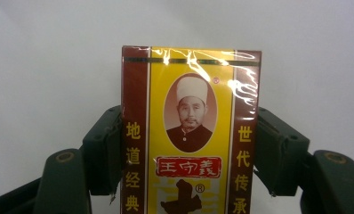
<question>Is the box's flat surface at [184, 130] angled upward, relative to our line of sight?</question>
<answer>no</answer>
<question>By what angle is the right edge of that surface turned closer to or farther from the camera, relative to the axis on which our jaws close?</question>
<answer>1 degree closer</answer>
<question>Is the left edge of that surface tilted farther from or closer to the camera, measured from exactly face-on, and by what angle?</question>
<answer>4 degrees closer</answer>
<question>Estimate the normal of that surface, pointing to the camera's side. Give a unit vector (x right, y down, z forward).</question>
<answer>x=0.04, y=0.09, z=-1.00</answer>
